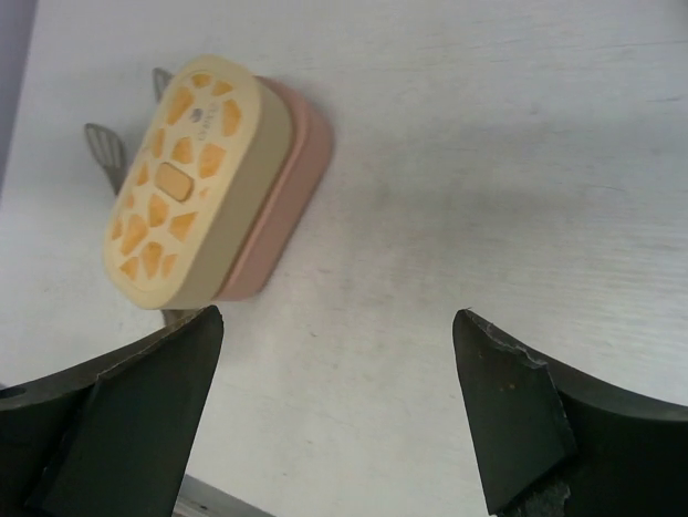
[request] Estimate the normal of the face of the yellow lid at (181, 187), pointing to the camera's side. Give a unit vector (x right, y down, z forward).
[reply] x=-0.46, y=-0.12, z=-0.88
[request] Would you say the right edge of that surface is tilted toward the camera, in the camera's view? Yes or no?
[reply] Yes
